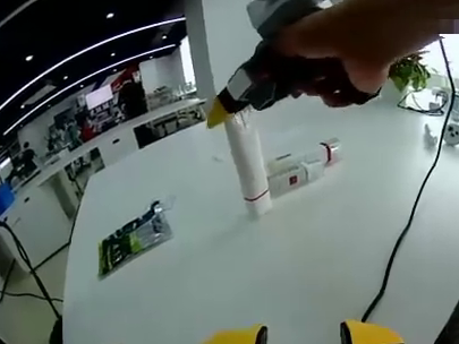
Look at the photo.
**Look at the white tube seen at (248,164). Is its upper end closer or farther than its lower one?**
Closer

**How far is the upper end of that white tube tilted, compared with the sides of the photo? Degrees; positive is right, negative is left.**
-16

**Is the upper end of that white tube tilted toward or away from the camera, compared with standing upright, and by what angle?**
0 degrees

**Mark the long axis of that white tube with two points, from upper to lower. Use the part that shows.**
(235,113) and (263,215)

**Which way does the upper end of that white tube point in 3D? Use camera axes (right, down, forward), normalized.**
(-0.30, -0.88, -0.38)

